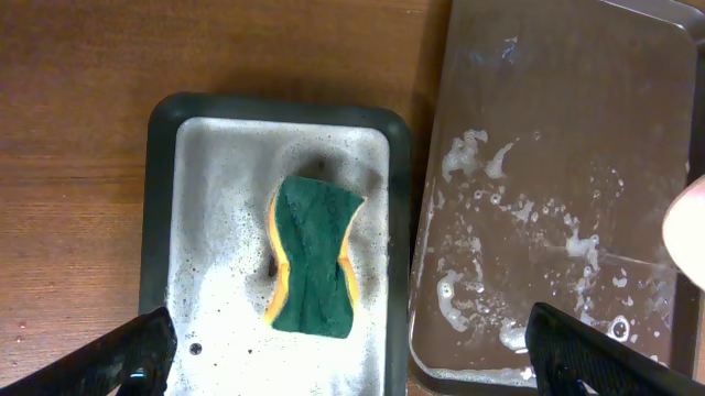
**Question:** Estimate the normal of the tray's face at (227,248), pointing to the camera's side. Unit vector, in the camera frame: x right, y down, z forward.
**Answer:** (0.17, -0.06, -0.98)

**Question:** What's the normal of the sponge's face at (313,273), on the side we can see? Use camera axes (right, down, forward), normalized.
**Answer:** (0.17, -0.07, -0.98)

